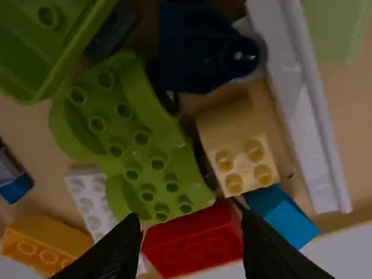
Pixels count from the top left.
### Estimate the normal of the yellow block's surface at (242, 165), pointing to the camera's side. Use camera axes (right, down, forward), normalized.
(-0.10, 0.31, -0.95)

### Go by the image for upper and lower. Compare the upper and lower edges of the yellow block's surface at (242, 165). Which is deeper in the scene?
The lower edge

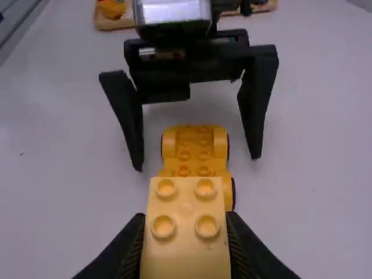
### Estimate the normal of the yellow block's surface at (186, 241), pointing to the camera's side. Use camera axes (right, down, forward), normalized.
(-0.03, -0.63, -0.78)

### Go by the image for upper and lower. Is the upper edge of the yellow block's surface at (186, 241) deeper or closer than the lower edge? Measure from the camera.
Deeper

